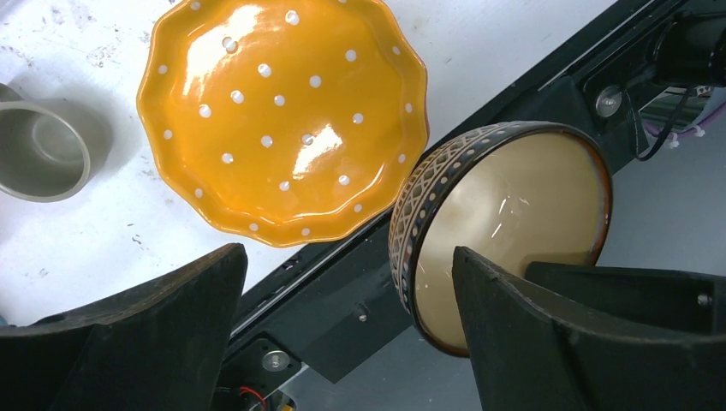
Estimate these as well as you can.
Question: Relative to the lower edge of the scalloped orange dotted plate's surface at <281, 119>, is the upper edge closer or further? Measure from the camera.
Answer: closer

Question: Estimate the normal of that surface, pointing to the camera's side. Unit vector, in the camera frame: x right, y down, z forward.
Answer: (0.15, 0.43, -0.89)

